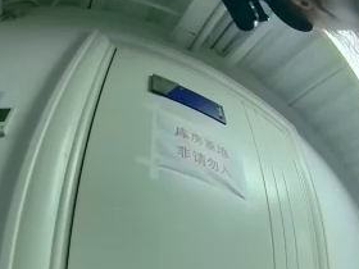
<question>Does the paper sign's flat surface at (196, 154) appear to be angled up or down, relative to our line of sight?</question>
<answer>up</answer>
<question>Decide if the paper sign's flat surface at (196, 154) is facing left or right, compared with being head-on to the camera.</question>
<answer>right</answer>
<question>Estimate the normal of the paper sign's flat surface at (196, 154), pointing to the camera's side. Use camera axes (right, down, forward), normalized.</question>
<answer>(0.48, -0.67, -0.57)</answer>
